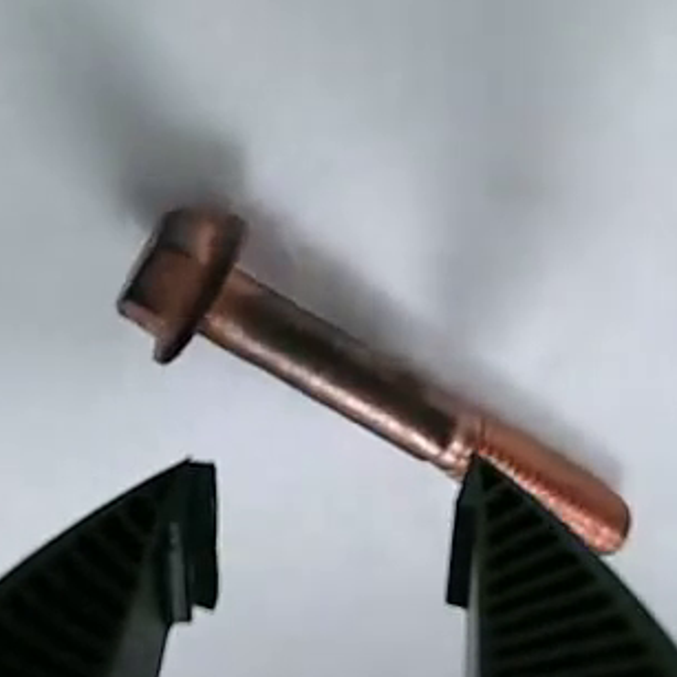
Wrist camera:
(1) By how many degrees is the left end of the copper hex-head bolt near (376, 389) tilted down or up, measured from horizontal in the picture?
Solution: 28 degrees up
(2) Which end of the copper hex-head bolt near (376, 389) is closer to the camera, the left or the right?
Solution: Left
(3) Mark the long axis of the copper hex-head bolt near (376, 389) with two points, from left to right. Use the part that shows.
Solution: (137, 262) and (633, 526)
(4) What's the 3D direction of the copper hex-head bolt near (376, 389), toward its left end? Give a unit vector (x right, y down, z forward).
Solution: x=-0.87, y=-0.47, z=-0.15
